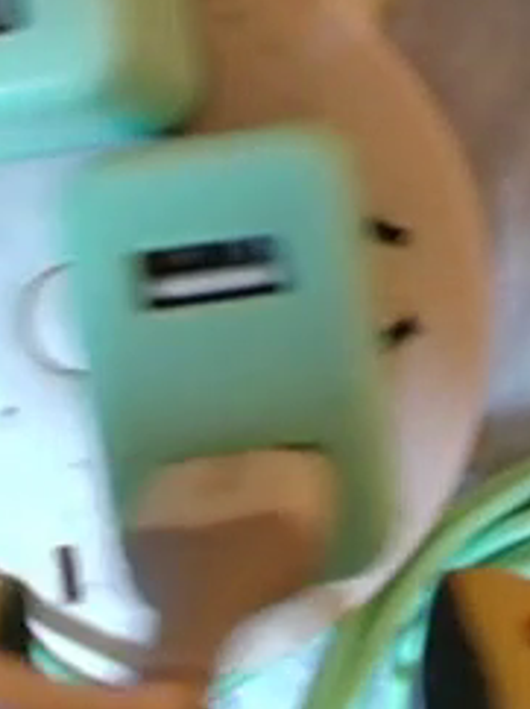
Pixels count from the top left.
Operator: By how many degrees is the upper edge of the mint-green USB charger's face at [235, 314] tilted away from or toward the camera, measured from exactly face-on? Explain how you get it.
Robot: Normal (right, down, forward): x=0.04, y=0.04, z=-1.00
Result: 0°
